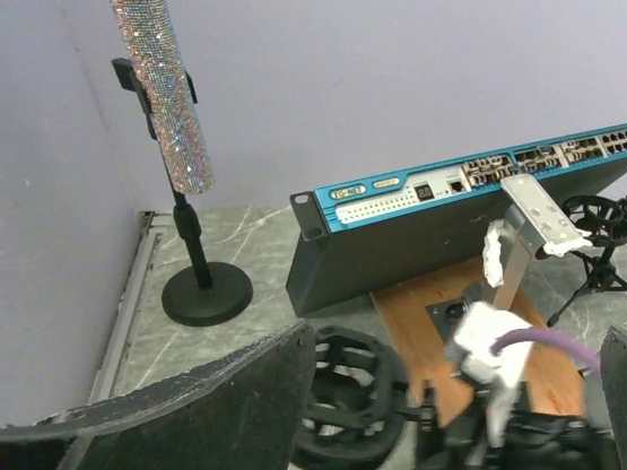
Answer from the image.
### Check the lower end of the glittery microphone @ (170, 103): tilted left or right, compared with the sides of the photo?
right

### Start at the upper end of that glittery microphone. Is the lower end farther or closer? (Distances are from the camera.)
farther

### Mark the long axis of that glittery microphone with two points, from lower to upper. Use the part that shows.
(199, 193) and (137, 0)

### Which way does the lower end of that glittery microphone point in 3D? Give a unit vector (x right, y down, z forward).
[0.11, 0.80, 0.59]

